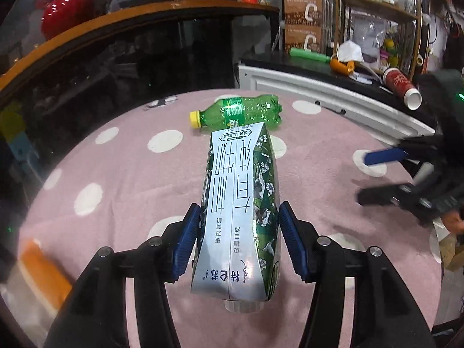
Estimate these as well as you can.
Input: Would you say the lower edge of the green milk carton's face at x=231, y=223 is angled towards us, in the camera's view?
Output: Yes
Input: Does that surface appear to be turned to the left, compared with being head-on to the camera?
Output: Yes
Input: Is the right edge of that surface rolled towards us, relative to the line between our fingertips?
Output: Yes
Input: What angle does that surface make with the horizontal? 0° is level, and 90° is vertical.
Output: 19°
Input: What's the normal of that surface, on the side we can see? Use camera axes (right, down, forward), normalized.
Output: x=-0.33, y=-0.48, z=-0.81
